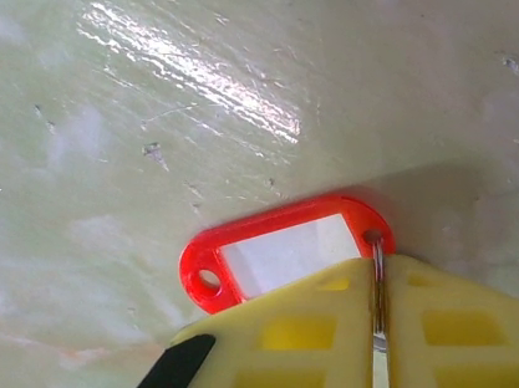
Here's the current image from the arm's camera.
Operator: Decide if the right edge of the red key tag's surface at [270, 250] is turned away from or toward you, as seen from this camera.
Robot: Toward.
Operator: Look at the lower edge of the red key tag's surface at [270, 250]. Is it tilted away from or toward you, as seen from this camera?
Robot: Away.
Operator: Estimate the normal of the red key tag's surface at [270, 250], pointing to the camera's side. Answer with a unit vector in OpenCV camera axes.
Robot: (-0.29, 0.49, -0.83)
